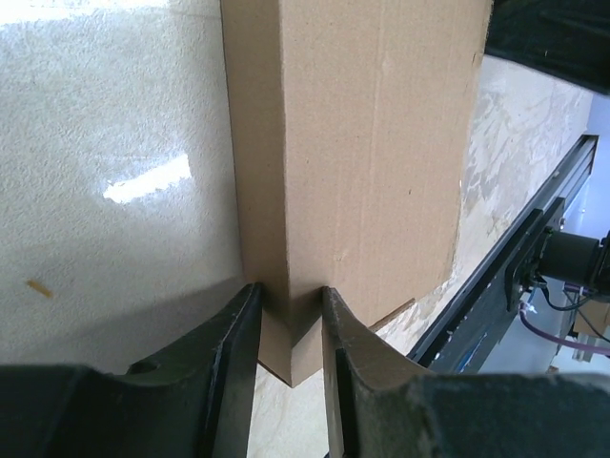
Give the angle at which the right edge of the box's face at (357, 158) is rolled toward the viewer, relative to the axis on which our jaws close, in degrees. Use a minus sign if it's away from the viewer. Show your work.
Normal (right, down, forward): x=0.67, y=0.28, z=-0.69
Line between the fingertips: x=1.00, y=0.00, z=0.00
Result: -42
